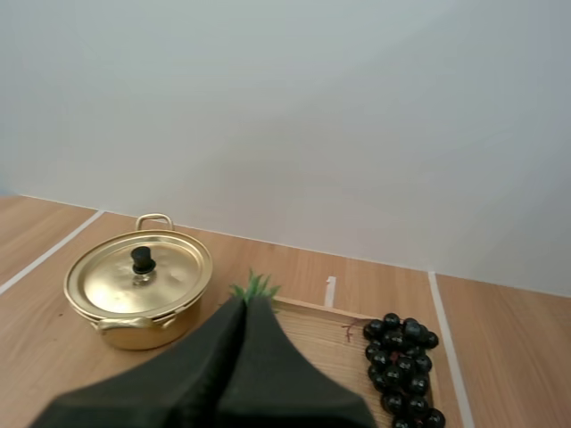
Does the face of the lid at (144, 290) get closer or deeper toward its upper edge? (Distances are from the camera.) Deeper.
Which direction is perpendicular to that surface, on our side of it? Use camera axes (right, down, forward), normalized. [0.09, -0.86, -0.51]
